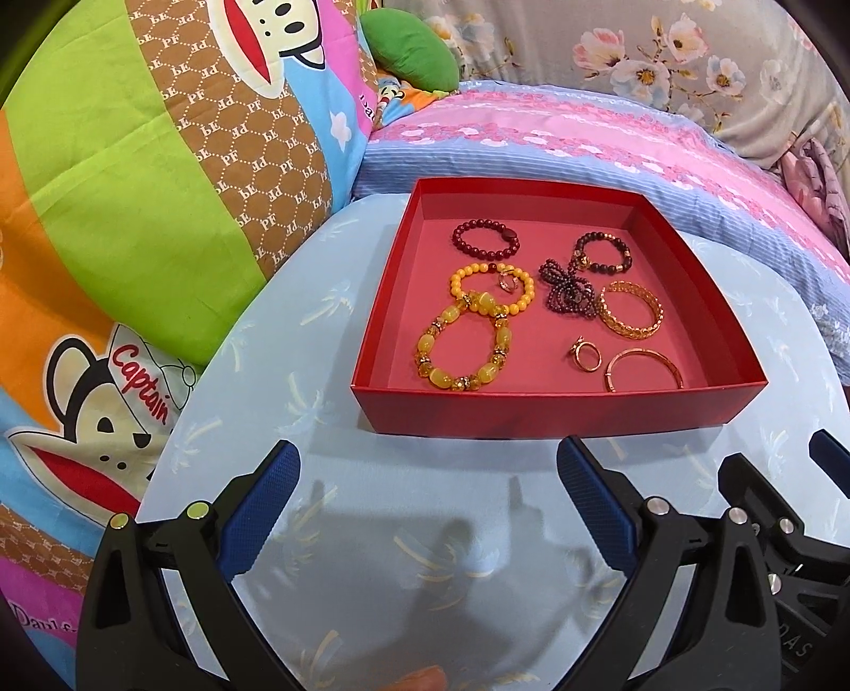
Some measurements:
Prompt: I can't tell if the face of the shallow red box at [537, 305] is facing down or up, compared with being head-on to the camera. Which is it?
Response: up

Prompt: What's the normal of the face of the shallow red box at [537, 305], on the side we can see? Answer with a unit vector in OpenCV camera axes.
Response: (-0.09, -0.63, -0.77)

